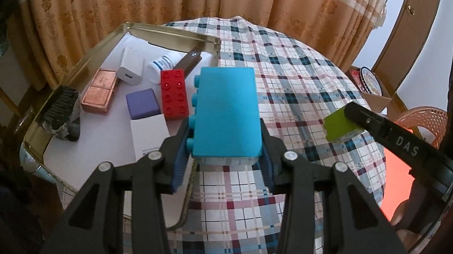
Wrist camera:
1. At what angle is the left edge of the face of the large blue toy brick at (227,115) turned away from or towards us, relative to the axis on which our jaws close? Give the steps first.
Normal (right, down, forward): (0.02, -0.34, -0.94)
Line between the fingertips: (1.00, 0.00, 0.04)
Result: 1 deg away
